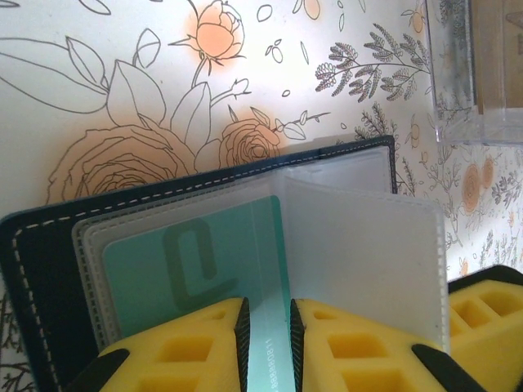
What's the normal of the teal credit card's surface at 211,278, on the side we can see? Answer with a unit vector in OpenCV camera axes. [0.66, 0.08, -0.75]
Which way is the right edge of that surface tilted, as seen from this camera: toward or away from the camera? away
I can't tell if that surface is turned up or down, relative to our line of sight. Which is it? down
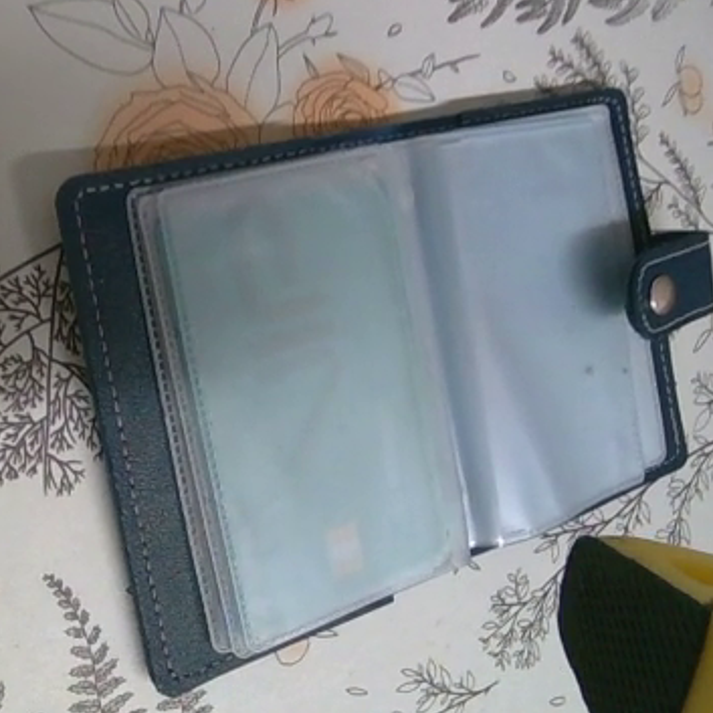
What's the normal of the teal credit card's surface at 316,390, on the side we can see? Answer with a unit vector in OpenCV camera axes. [0.59, 0.07, -0.80]
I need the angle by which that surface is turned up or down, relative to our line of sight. 7° down
